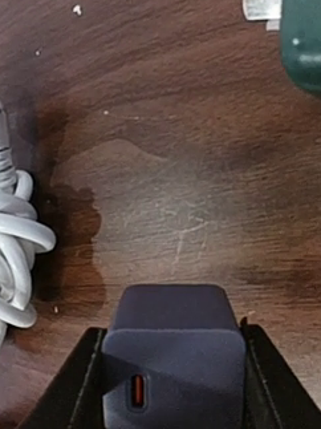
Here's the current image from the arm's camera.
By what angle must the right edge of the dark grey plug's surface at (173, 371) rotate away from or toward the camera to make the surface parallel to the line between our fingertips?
turn it away from the camera by 2 degrees
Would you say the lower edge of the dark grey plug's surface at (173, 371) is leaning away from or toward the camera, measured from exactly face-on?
away from the camera
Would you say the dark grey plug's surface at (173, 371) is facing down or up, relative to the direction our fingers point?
up
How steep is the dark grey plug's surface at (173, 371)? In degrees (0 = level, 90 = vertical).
35 degrees
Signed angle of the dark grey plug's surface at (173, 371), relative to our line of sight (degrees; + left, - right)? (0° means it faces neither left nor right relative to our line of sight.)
1
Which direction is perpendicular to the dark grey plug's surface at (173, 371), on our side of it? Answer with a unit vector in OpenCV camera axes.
x=-0.05, y=0.13, z=-0.99
